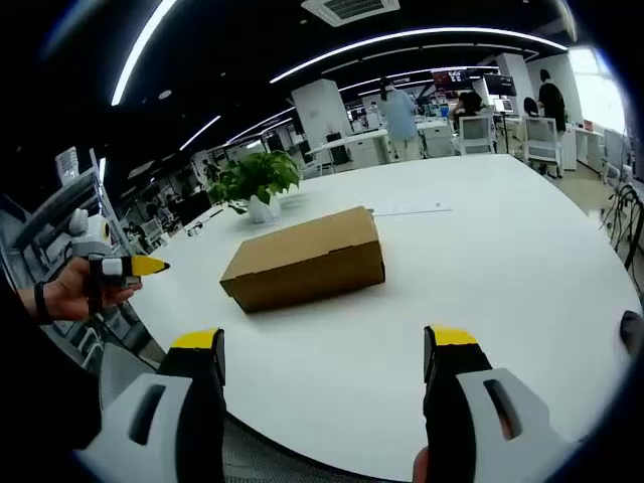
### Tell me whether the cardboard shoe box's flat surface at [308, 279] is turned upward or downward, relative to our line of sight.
down

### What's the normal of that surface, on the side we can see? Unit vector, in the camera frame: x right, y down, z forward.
(0.01, 0.51, -0.86)

